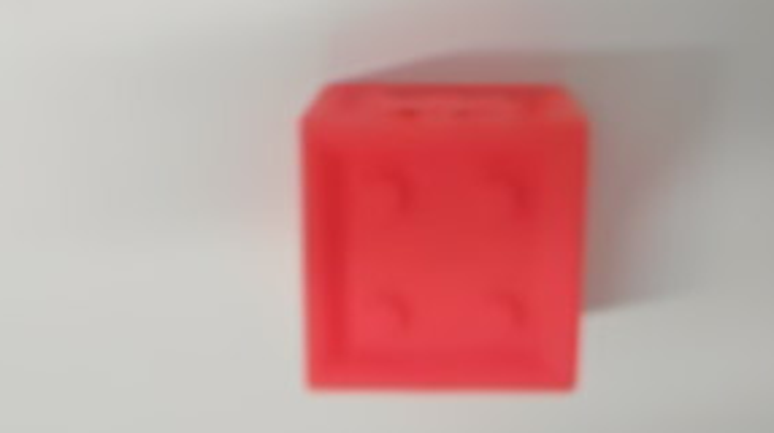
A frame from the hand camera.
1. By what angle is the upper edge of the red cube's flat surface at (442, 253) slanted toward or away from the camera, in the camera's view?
12° toward the camera
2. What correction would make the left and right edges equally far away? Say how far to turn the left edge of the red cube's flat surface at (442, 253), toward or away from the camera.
0°
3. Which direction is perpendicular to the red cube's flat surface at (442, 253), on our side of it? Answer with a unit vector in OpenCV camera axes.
[-0.04, 0.19, -0.98]
